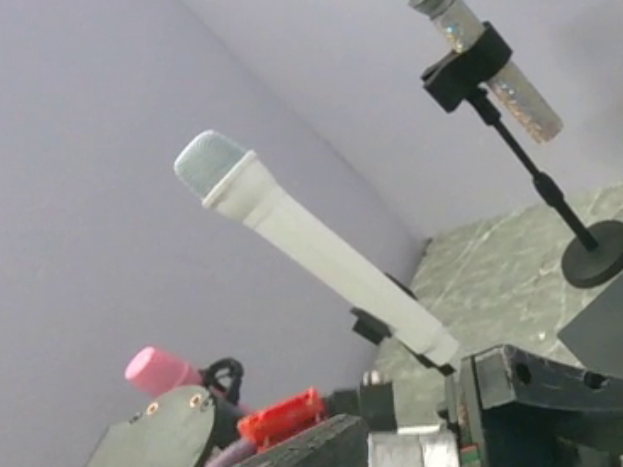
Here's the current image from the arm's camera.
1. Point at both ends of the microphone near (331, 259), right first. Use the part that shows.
(457, 357) and (187, 146)
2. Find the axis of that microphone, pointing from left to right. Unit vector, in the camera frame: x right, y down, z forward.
[0.76, 0.63, 0.12]
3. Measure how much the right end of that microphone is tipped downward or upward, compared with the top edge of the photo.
down by 38°
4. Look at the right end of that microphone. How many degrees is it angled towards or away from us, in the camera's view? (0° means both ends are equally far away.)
away by 9°
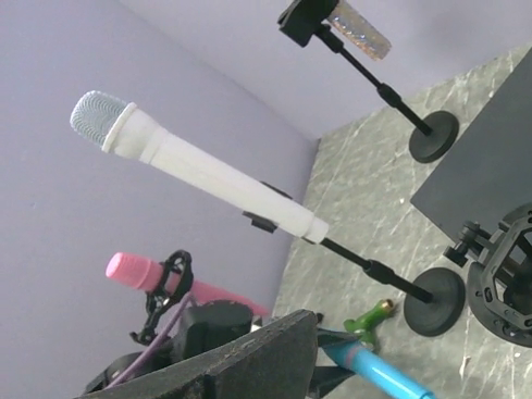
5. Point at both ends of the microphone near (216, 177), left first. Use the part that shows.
(75, 105) and (326, 234)
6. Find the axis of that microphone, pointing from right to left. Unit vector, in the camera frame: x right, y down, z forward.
[-0.87, -0.47, -0.18]
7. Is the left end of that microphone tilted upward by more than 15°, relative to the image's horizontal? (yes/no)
yes
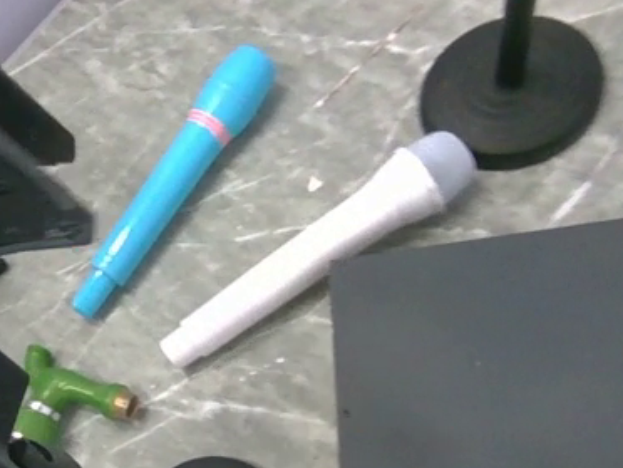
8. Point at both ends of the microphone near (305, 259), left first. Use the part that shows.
(167, 358) and (465, 144)
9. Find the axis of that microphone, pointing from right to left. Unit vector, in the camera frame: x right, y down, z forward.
[-0.81, 0.59, 0.00]
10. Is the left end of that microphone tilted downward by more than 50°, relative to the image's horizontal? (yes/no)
no
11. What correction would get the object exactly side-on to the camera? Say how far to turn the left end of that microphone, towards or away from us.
turn it towards us by 2°
